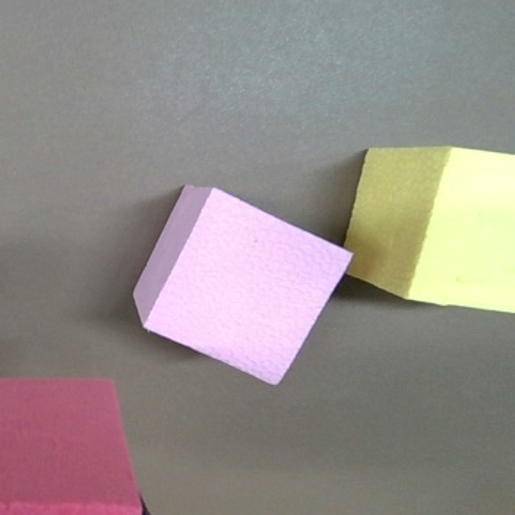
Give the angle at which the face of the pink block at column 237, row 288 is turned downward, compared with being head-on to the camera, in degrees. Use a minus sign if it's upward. 13
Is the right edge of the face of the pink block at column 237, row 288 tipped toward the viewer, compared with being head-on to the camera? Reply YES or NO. NO
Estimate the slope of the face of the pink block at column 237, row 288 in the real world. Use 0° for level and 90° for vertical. 1 deg
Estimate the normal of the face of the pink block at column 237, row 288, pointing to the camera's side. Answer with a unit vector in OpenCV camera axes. [0.27, 0.16, -0.95]
